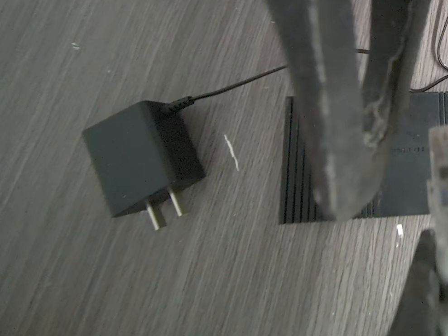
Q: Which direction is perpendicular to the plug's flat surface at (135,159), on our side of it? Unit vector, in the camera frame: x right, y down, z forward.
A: (-0.51, 0.00, -0.86)
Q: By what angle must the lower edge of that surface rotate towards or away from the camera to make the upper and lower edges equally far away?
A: Turn it away from the camera by 3 deg.
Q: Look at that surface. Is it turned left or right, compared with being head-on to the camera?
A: Left.
